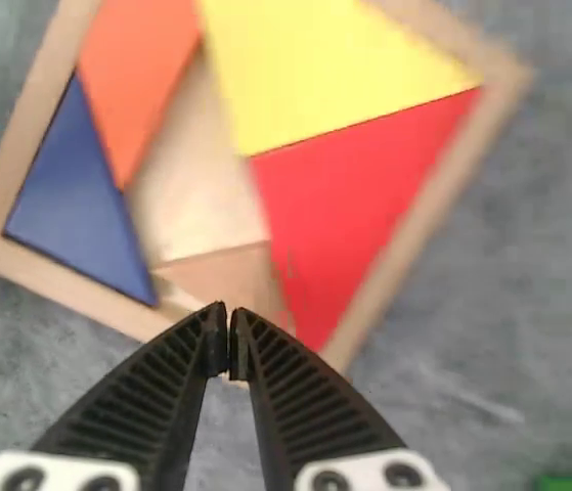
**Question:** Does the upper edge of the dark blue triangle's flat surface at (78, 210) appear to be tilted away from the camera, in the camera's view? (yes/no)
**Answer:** no

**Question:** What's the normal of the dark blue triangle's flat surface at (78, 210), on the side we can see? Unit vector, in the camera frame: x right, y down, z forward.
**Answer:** x=0.11, y=0.23, z=-0.97

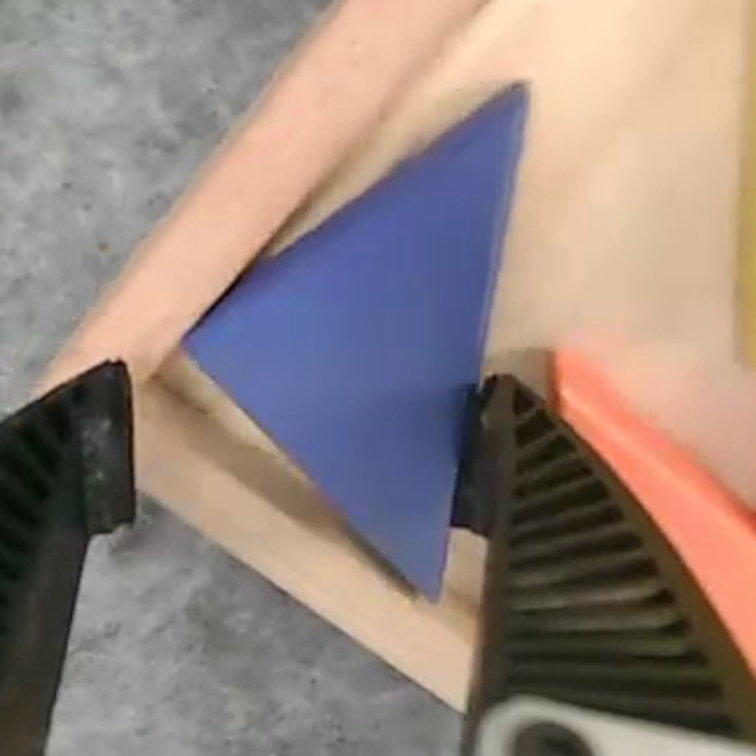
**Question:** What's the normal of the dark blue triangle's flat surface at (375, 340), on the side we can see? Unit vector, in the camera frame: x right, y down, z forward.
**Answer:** x=-0.05, y=0.49, z=-0.87

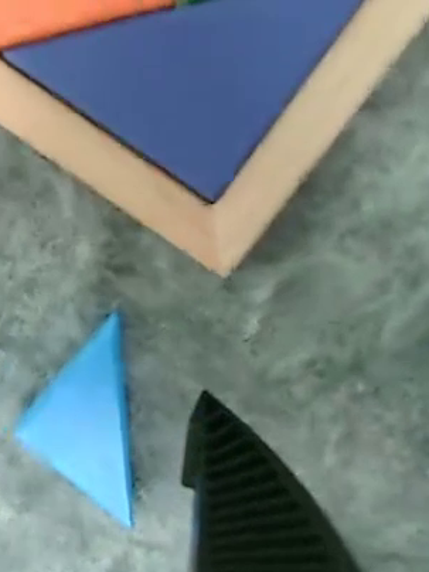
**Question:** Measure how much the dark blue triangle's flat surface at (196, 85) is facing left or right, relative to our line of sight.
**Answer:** 3 degrees right

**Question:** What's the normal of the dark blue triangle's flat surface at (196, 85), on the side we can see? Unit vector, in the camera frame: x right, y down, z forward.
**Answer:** x=0.08, y=0.14, z=-0.99

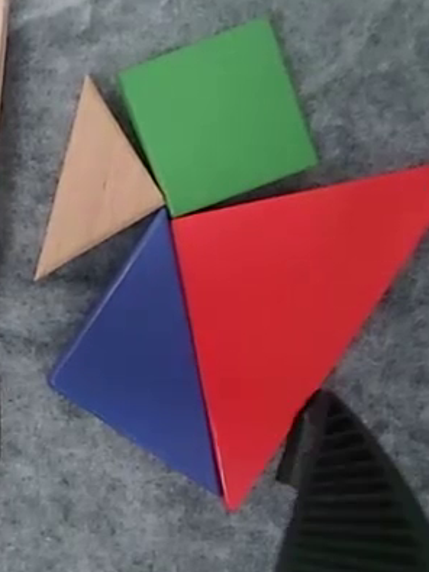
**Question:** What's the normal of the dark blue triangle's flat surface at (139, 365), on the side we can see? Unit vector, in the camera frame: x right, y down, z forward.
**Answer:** x=0.27, y=0.01, z=-0.96

